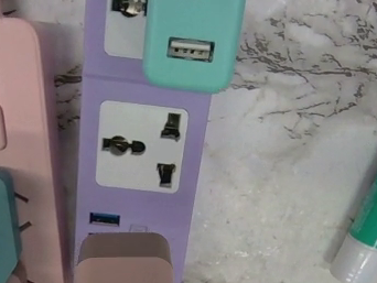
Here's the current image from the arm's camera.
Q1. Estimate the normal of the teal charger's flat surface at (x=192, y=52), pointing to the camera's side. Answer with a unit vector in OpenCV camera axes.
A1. [0.05, 0.27, -0.96]

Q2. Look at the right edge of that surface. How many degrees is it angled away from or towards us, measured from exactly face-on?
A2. away from us by 3 degrees

